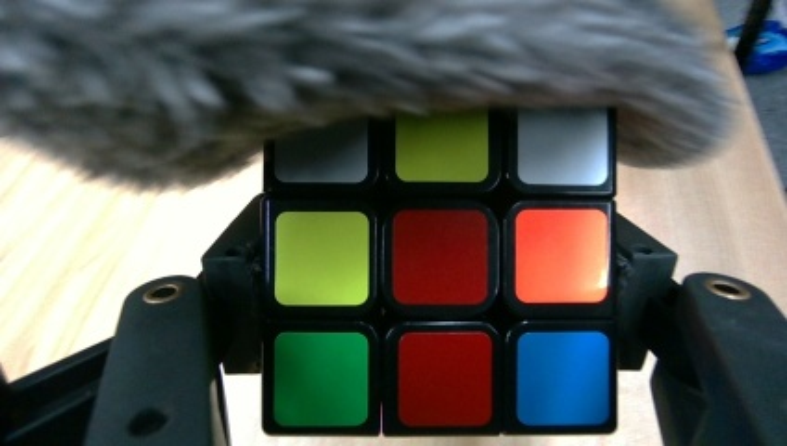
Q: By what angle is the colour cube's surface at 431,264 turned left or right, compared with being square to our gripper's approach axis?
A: left by 1 degree
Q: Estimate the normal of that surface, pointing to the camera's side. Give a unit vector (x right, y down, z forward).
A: (-0.01, 0.02, -1.00)
